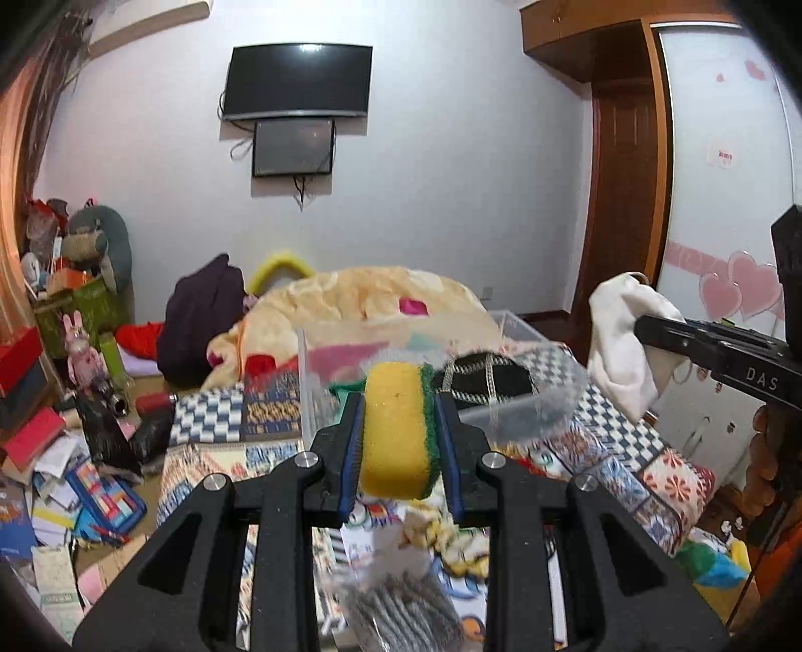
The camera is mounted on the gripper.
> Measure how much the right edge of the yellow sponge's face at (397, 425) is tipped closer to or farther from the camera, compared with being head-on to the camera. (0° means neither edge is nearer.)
2° farther.
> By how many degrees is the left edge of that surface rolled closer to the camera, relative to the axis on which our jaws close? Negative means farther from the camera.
1
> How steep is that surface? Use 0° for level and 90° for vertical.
11°.
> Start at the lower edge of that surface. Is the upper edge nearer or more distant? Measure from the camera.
More distant.
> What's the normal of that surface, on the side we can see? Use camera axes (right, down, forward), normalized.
(0.03, -0.80, -0.60)
